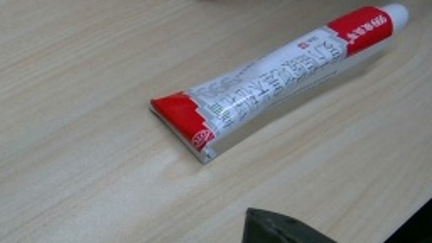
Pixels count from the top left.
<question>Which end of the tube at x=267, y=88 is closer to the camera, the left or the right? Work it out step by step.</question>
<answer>Ends: right x=408, y=11; left x=167, y=143
Axis, left to right (right, down, forward): [0.72, -0.40, 0.57]
Result: the left end</answer>
